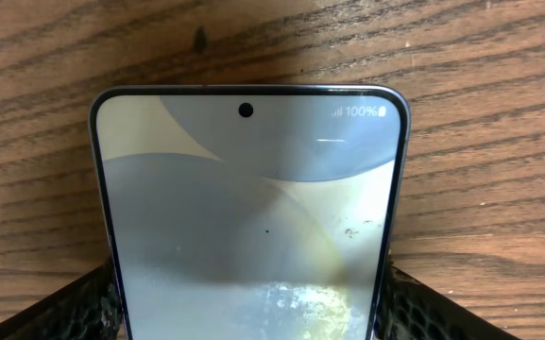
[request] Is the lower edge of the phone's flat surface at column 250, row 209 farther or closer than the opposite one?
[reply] farther
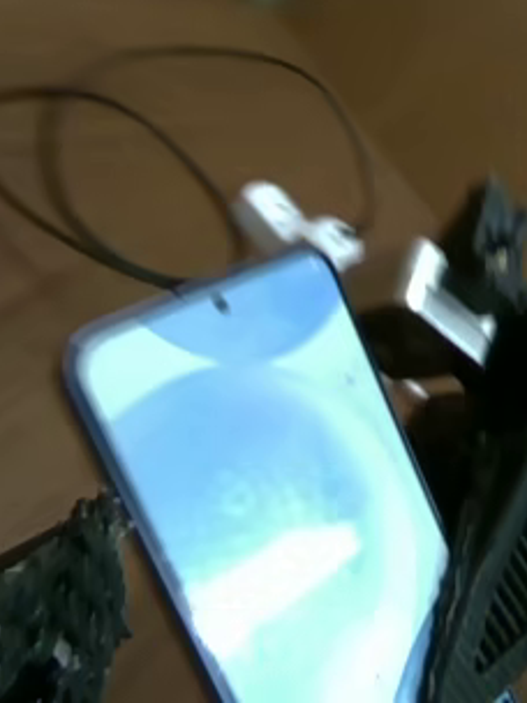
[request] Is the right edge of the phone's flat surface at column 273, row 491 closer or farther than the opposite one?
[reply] farther
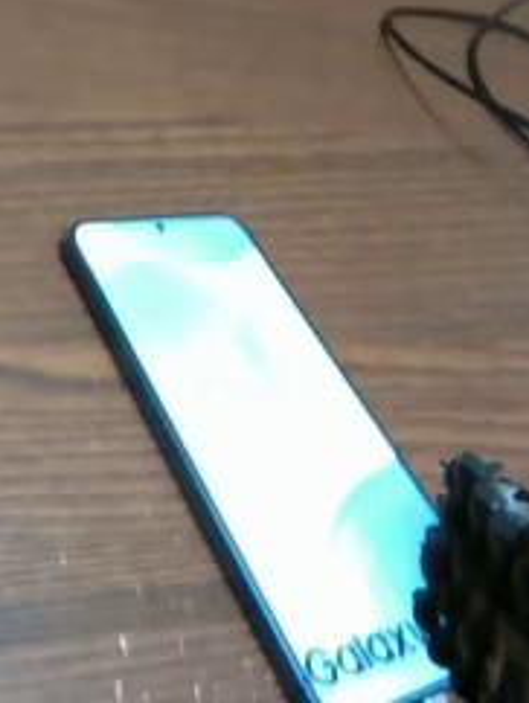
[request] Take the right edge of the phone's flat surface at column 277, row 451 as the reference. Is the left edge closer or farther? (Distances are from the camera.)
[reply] closer
